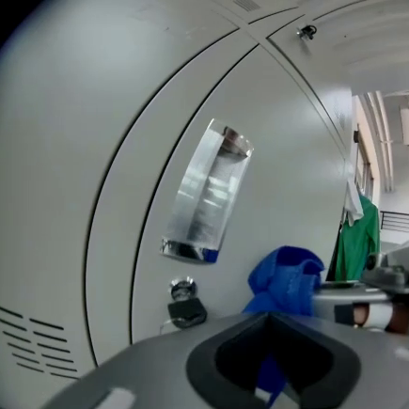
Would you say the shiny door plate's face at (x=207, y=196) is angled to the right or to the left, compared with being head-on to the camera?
Right.
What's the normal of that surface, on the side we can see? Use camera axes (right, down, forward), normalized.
x=0.33, y=-0.04, z=-0.94
